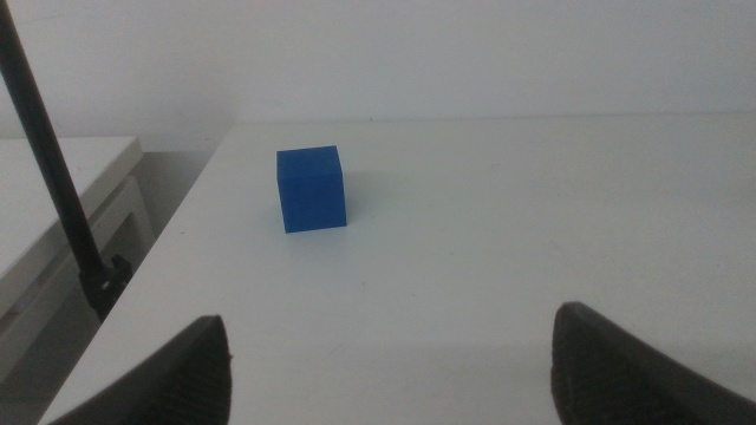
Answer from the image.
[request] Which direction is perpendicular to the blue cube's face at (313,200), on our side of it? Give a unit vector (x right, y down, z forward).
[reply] x=0.19, y=0.59, z=-0.78
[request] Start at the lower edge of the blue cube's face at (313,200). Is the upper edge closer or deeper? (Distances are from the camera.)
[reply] Closer.
